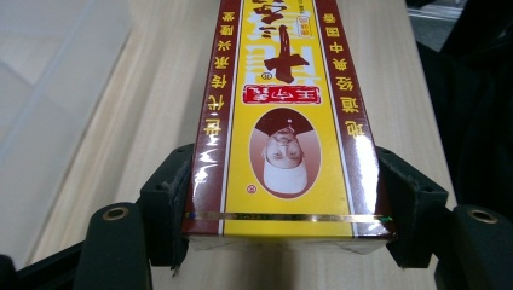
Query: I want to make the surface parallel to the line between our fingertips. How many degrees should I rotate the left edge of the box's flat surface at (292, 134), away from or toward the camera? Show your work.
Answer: Normal (right, down, forward): (0.02, -0.51, -0.86)
Line between the fingertips: (1.00, 0.00, 0.00)
Result: turn it away from the camera by 1 degree
